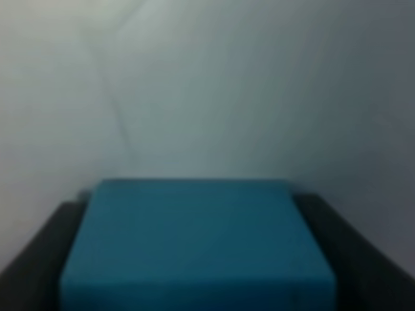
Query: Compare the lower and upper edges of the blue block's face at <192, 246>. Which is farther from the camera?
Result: the upper edge
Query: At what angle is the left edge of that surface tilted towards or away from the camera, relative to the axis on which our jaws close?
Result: 0°
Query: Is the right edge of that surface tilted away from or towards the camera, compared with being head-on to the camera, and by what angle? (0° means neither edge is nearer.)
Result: 3° away from the camera
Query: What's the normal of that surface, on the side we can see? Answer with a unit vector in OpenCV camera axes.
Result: x=0.04, y=-0.89, z=-0.45
